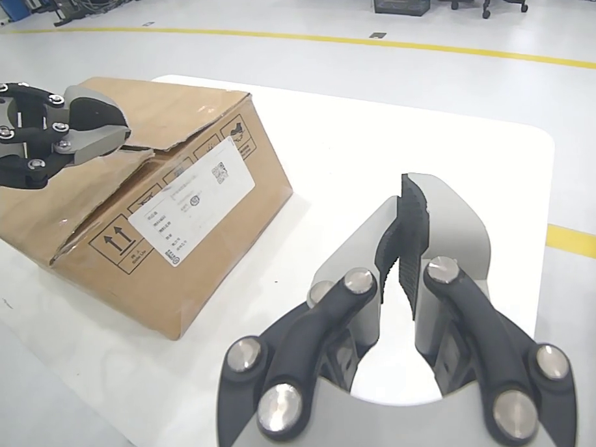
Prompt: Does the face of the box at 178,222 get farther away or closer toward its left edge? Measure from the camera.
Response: Closer.

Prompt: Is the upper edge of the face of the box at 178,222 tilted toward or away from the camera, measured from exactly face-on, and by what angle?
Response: 18° toward the camera.

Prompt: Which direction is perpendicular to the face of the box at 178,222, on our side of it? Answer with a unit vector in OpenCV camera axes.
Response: x=0.79, y=0.25, z=-0.56

